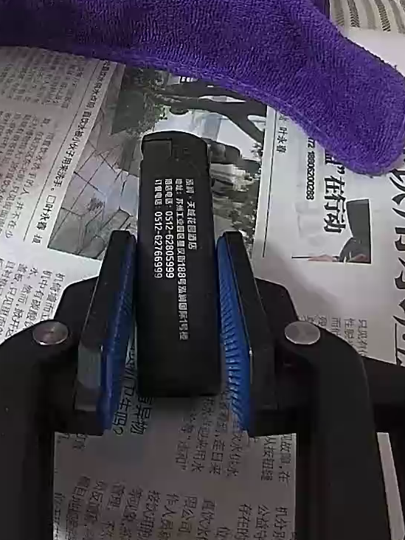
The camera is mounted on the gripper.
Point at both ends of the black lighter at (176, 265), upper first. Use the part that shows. (176, 131) and (176, 398)
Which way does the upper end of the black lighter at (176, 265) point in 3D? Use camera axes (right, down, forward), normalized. x=-0.03, y=-0.93, z=0.37
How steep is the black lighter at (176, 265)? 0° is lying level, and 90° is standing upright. 2°.
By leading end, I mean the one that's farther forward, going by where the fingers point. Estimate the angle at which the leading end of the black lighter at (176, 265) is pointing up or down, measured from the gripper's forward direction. 36° up.
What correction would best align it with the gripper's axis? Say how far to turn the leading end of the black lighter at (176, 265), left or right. 0°.
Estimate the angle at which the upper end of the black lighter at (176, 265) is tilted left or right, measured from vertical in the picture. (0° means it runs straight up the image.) 0°.
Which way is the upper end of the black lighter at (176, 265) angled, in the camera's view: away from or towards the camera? Away.
